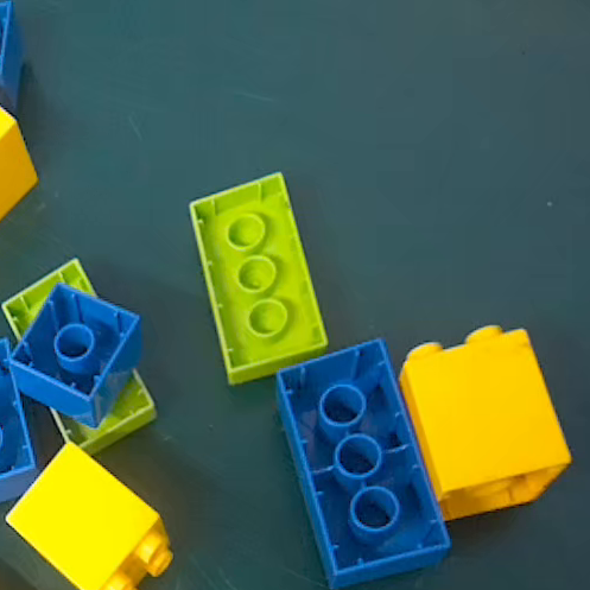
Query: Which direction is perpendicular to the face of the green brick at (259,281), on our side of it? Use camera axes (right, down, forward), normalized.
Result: (-0.01, -0.50, -0.86)
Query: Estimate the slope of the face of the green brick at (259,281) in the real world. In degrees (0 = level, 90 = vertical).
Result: 2°
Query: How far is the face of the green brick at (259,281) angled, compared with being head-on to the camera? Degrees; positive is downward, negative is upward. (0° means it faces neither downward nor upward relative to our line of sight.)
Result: -31
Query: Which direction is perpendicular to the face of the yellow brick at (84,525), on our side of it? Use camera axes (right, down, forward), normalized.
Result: (-0.03, -0.45, -0.89)
